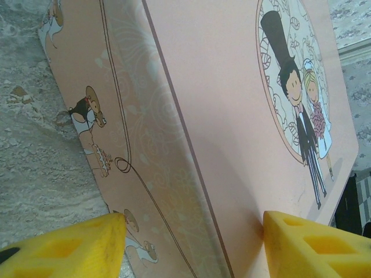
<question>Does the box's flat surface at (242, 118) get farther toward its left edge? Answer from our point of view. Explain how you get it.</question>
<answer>Normal (right, down, forward): (0.68, -0.13, -0.72)
Result: no</answer>
